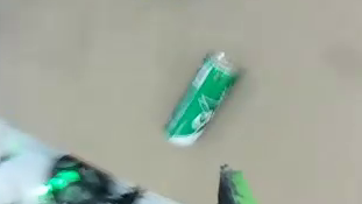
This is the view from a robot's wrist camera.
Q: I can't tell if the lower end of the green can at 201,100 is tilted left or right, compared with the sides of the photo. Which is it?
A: Left
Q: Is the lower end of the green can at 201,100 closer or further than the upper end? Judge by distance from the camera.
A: Further
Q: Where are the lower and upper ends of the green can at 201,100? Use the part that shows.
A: 172,144 and 229,56
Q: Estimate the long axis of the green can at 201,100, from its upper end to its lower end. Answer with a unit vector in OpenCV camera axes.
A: x=-0.49, y=0.78, z=0.39
